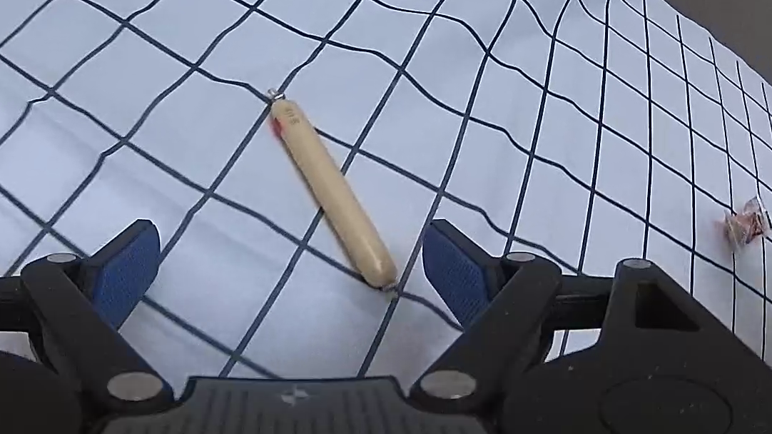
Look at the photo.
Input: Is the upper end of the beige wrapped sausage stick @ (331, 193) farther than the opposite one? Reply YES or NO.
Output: YES
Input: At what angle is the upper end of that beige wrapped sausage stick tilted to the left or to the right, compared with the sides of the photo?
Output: to the left by 30°
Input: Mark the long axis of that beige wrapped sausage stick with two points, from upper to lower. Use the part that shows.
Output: (274, 94) and (388, 291)
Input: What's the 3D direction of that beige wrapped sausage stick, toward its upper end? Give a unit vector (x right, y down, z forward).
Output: [-0.51, -0.84, 0.20]
